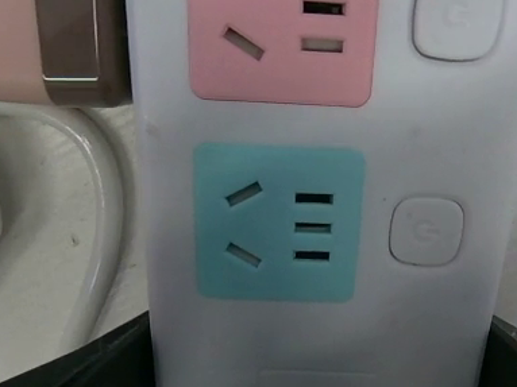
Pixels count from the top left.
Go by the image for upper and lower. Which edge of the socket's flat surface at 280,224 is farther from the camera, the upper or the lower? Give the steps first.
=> Normal (right, down, forward): x=-0.11, y=0.26, z=-0.96
Result: The lower edge
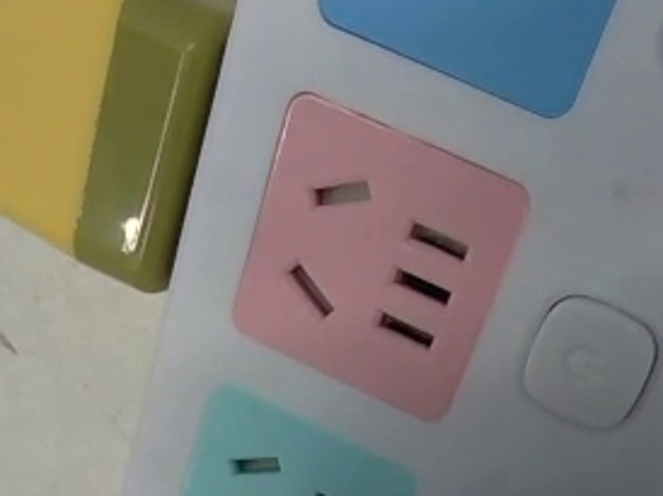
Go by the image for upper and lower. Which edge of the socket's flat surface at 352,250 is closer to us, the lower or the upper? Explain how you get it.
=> Normal (right, down, forward): x=-0.38, y=0.14, z=-0.92
Result: The upper edge
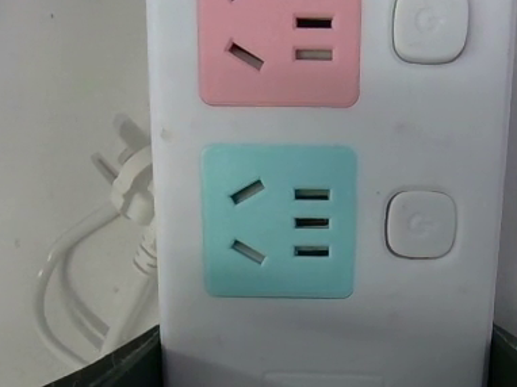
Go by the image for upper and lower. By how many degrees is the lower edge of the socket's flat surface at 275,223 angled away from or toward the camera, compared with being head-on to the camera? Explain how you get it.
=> Normal (right, down, forward): x=-0.16, y=0.01, z=-0.99
Result: 4° away from the camera
